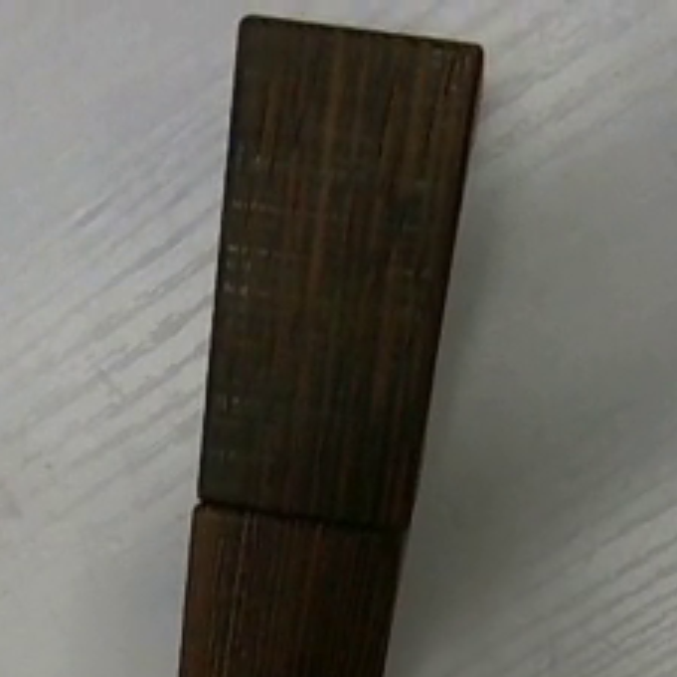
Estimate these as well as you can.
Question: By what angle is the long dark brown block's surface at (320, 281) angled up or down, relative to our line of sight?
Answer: Down by 1°.

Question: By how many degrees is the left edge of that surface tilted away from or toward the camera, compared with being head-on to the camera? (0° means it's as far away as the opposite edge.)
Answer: Away by 7°.

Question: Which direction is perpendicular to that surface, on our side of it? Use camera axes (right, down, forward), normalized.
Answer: x=-0.11, y=0.06, z=-0.99

